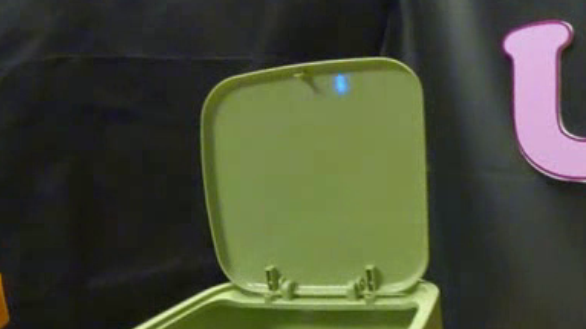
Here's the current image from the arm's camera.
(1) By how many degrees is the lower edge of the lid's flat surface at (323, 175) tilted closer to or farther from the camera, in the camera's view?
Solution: Farther from the camera by 12 deg
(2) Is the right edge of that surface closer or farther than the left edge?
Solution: Closer
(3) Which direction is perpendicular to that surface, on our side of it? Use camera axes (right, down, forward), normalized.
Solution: (-0.45, 0.17, -0.88)
